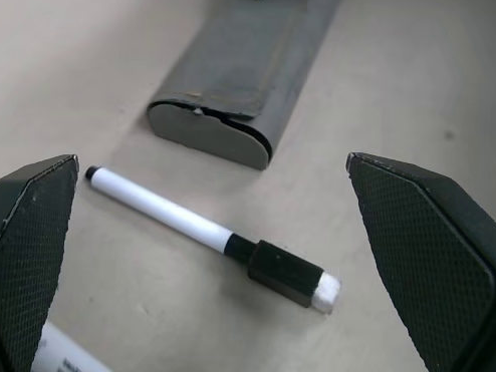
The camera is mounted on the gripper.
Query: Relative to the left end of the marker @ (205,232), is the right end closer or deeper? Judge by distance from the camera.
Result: closer
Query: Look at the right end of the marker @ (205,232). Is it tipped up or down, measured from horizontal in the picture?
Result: down
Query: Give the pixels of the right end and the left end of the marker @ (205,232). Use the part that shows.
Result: (336,299) and (87,171)
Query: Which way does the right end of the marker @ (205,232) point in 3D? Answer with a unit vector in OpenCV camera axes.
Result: [0.88, 0.36, -0.32]
